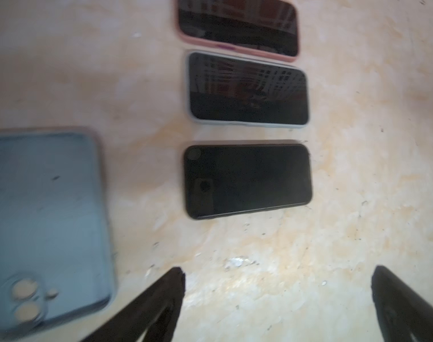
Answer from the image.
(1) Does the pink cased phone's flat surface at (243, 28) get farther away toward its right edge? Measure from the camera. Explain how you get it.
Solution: Normal (right, down, forward): (0.07, -0.06, -1.00)
Result: yes
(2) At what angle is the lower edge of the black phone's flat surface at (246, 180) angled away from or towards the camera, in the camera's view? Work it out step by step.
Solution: Normal (right, down, forward): (0.07, -0.08, -0.99)
Result: towards by 2 deg
